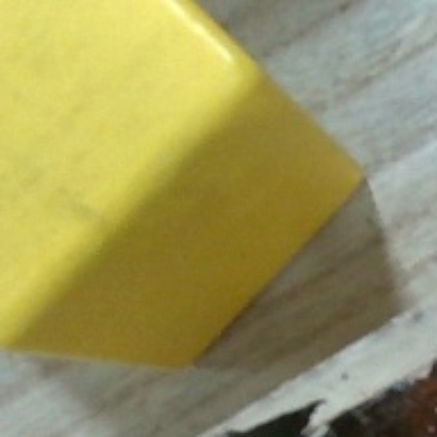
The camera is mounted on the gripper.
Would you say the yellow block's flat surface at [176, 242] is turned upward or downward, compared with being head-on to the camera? down
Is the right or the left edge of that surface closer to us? left
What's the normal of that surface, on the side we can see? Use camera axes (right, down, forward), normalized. [0.67, 0.65, -0.37]
